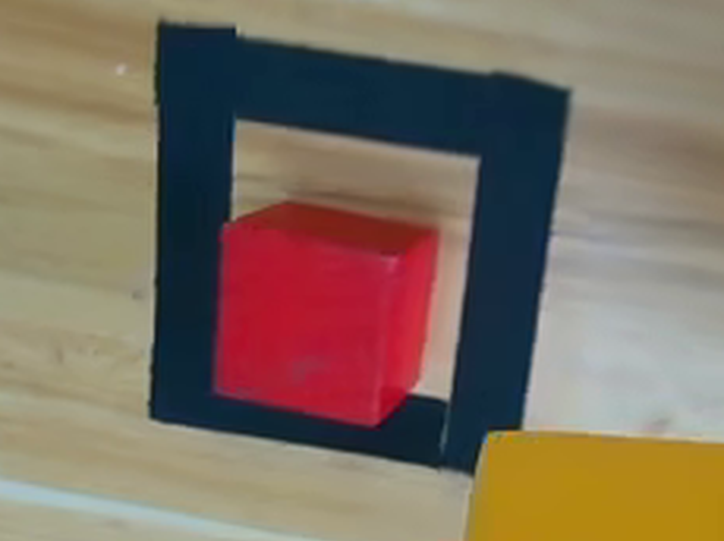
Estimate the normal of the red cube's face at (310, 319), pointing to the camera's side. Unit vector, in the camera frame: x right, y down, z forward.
(-0.30, 0.19, -0.93)

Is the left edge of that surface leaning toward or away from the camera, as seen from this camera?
Away.

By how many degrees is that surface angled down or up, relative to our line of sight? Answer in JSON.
{"direction": "down", "degrees": 14}

